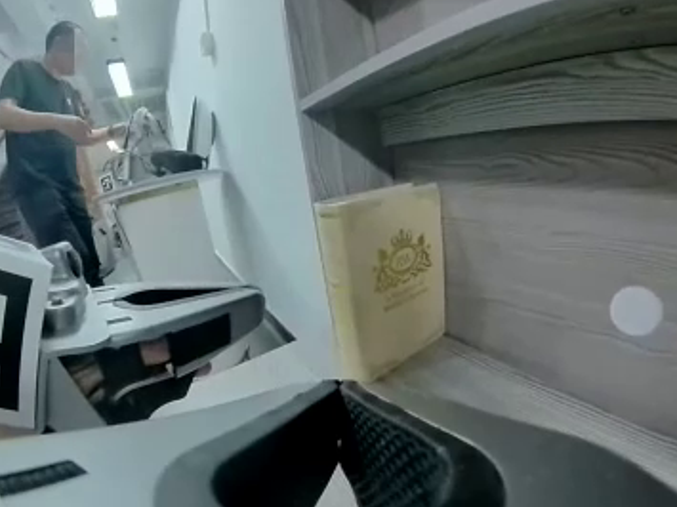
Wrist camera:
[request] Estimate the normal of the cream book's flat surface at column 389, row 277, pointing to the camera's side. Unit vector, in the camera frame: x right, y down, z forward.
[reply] x=0.53, y=0.18, z=-0.83
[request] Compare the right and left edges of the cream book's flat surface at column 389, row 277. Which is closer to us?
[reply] the left edge
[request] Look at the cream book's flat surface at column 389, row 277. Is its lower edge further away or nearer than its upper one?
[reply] further away
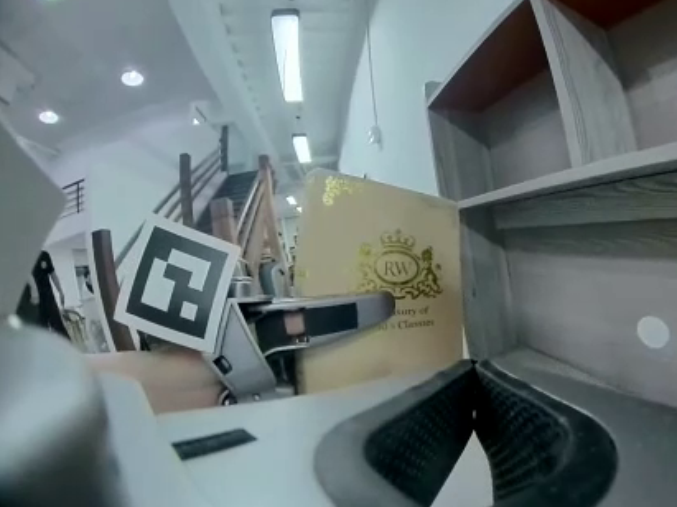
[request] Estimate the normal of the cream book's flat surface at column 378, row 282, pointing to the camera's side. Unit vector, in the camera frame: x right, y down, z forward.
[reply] x=0.11, y=-0.13, z=-0.99
